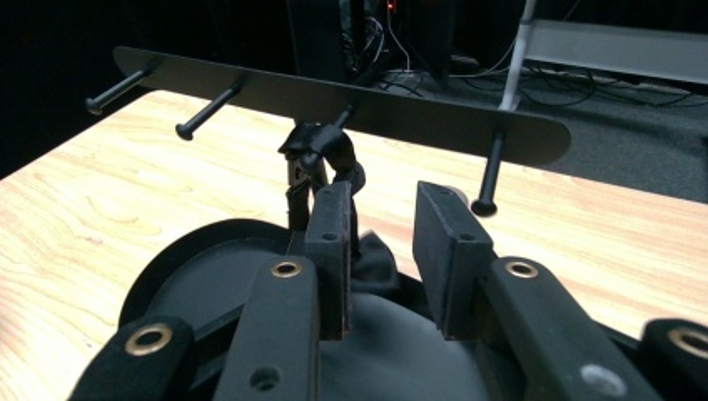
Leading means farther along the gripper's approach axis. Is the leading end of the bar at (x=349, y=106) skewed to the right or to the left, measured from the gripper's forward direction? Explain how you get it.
Ends: left (x=114, y=63); right (x=569, y=148)
Axis, right to left (right, down, forward): x=-0.91, y=-0.25, z=0.33
Fingers: x=-0.01, y=-0.31, z=0.95
Result: To the left.

